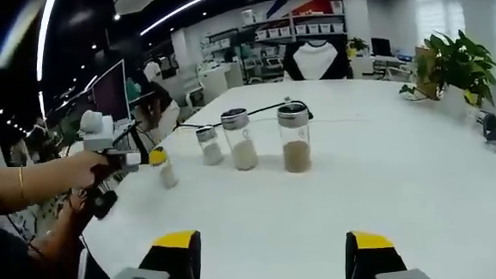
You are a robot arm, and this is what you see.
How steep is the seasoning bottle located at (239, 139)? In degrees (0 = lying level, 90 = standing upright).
89 deg.
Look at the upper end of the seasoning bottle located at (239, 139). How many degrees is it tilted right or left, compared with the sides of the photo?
Left by 15 deg.
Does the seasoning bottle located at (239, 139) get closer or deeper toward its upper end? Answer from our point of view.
Closer.
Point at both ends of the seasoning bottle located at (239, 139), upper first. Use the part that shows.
(232, 109) and (248, 169)
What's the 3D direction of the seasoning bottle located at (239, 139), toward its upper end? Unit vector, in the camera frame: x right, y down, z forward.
x=-0.21, y=-0.87, z=-0.44
